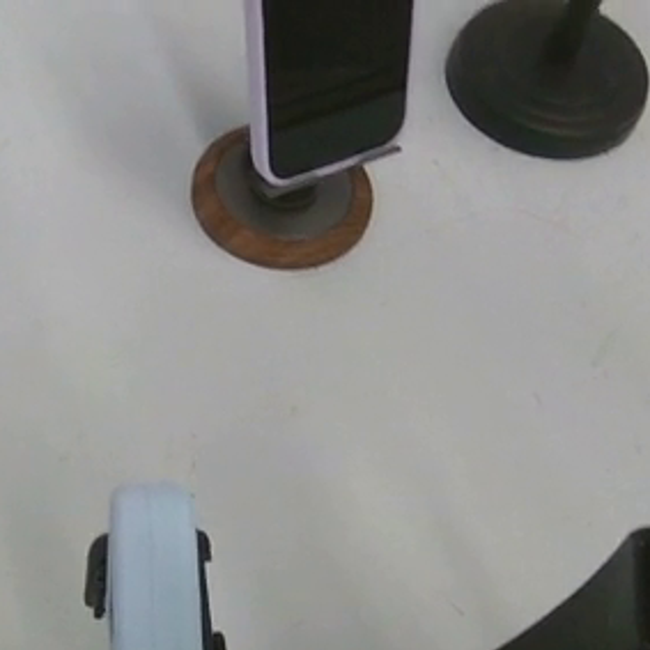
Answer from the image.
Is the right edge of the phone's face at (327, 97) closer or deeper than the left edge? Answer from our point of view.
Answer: deeper
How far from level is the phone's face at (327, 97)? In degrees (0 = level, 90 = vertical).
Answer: 72 degrees
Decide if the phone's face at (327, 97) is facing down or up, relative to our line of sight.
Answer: down
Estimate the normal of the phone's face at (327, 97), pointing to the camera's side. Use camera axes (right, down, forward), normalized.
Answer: (0.51, 0.54, -0.68)
